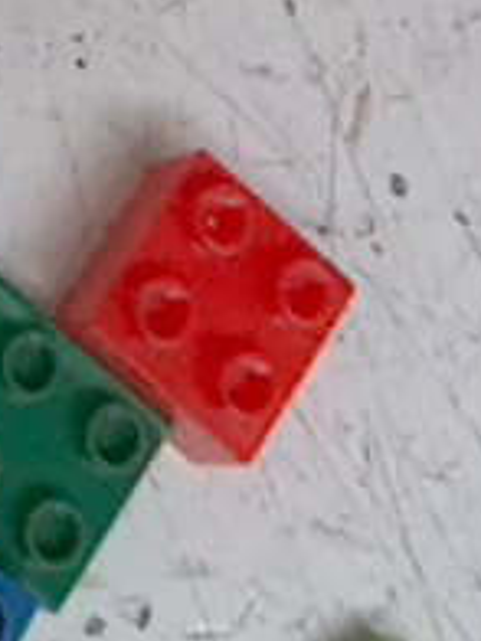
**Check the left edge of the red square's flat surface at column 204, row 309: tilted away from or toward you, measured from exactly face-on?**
toward me

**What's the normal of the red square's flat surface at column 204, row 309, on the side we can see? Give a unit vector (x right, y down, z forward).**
x=0.24, y=-0.06, z=-0.97

